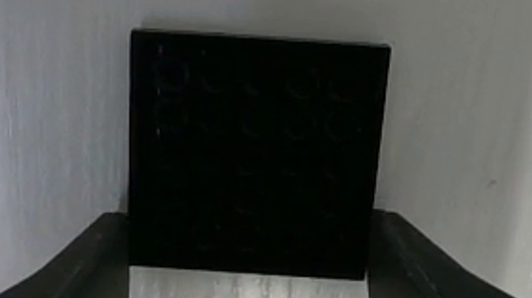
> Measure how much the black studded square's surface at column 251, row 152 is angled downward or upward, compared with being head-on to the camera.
downward by 18 degrees
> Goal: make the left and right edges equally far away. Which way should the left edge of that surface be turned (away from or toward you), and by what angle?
turn it toward me by 1 degree
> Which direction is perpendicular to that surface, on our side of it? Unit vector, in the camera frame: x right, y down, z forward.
[0.00, 0.30, -0.95]
